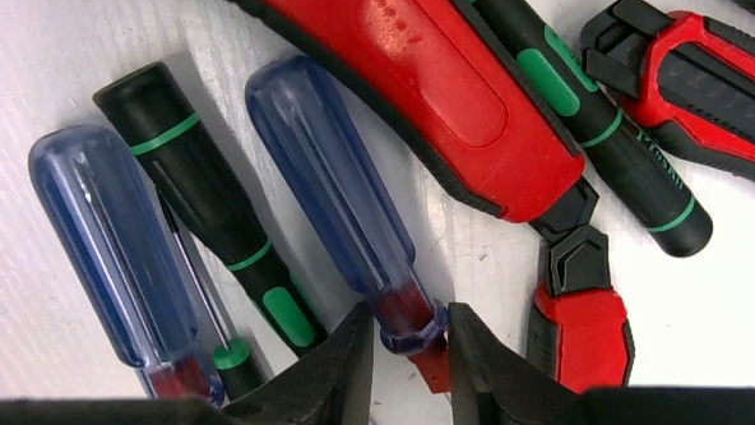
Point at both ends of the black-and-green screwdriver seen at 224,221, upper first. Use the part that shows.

123,76 and 312,348

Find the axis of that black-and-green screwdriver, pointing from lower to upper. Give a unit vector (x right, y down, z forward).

[-0.39, -0.80, -0.46]

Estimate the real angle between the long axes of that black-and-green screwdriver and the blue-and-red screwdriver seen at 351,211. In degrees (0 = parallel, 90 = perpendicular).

6°.

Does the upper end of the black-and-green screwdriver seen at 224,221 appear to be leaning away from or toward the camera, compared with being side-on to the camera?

Toward.

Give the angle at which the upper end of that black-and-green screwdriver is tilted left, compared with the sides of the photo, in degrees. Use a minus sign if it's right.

35

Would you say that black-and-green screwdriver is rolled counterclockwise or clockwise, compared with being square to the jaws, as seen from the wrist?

Counterclockwise.

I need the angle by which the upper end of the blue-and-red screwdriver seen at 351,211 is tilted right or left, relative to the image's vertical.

Left by 29°.

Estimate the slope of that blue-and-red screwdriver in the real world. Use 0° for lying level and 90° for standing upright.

3°.

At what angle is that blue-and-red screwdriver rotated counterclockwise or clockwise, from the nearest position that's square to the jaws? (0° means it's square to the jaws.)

Counterclockwise by 25°.

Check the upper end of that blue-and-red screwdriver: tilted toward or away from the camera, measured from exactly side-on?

Toward.

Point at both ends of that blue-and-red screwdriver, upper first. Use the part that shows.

270,64 and 427,350

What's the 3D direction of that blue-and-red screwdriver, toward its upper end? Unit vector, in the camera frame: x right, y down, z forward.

[-0.43, -0.83, -0.36]

